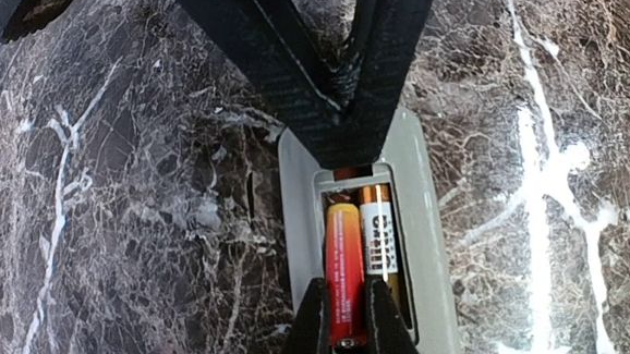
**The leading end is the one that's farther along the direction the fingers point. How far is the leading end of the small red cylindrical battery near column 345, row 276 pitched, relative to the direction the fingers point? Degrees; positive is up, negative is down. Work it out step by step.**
Ends: upper column 342, row 204; lower column 348, row 348
Axis, lower to upper (right, down, forward): x=0.01, y=-0.83, z=0.56
Fingers: x=0.06, y=-0.60, z=0.80
Result: 20

